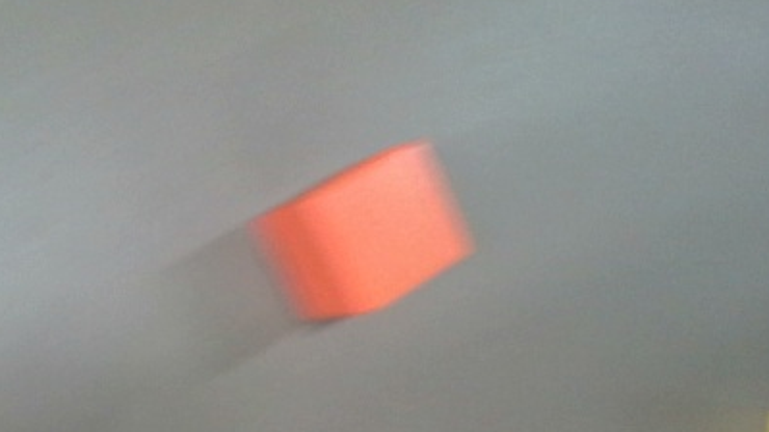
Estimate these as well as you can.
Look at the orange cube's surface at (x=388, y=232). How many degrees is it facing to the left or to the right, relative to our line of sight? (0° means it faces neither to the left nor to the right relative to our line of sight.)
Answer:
Right by 32°
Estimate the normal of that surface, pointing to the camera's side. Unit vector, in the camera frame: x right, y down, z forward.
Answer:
x=0.52, y=-0.16, z=-0.84
